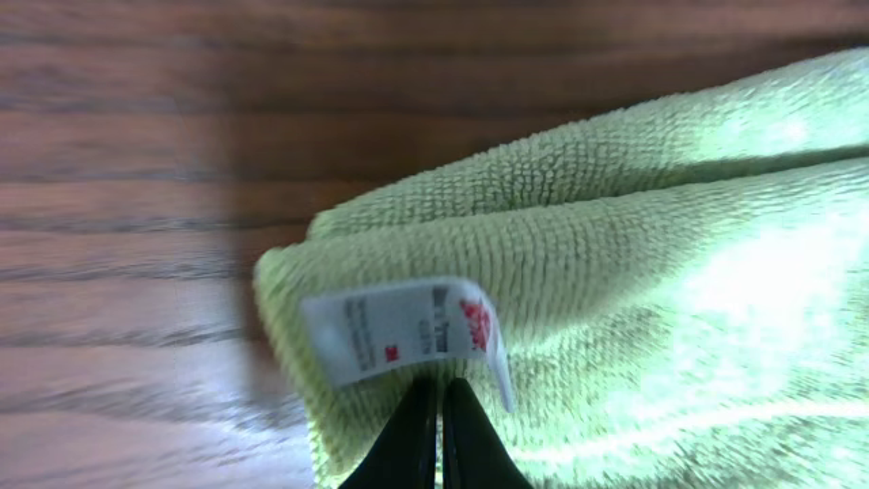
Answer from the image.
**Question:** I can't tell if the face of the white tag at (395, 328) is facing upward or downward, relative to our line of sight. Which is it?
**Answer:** Down

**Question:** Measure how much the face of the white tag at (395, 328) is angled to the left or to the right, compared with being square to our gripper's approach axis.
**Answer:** 6 degrees right

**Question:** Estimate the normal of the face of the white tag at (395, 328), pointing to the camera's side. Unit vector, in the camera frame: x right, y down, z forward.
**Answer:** x=0.09, y=0.40, z=-0.91

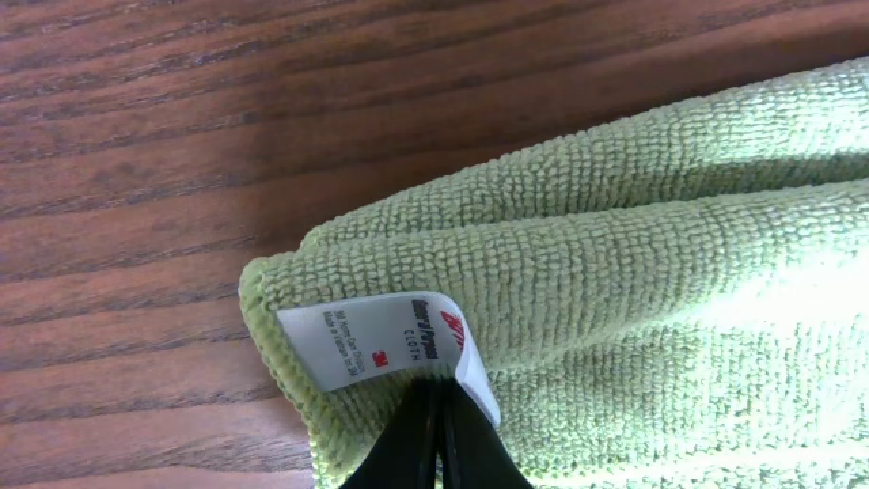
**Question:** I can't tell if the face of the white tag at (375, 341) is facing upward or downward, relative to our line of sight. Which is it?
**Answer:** Down

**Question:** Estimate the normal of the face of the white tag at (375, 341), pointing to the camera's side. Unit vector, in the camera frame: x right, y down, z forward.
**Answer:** x=0.05, y=0.53, z=-0.85

